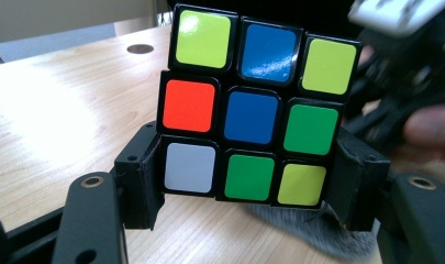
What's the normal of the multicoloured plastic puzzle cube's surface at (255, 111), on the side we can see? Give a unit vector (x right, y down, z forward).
[0.04, 0.23, -0.97]
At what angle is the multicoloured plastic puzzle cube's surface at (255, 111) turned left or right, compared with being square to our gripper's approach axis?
0°
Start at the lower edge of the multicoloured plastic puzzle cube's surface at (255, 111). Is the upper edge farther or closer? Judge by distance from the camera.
Closer
